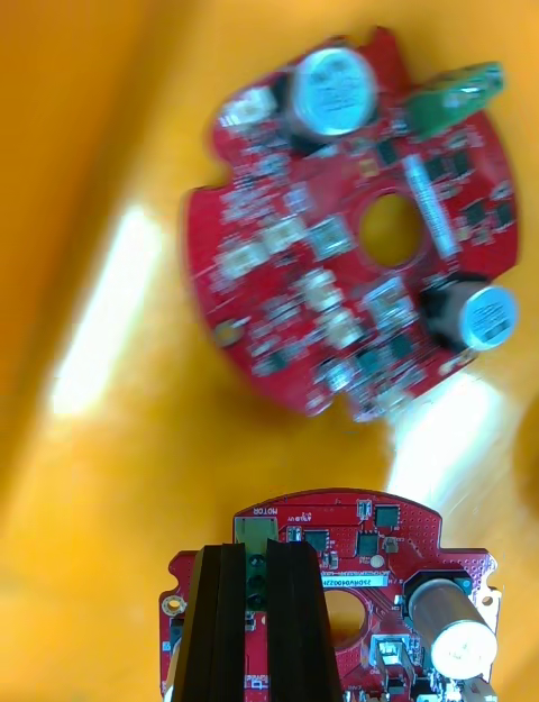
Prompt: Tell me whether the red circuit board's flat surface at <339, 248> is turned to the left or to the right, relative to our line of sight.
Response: right

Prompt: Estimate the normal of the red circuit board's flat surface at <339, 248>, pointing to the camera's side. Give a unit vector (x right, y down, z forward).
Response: [0.24, 0.24, -0.94]

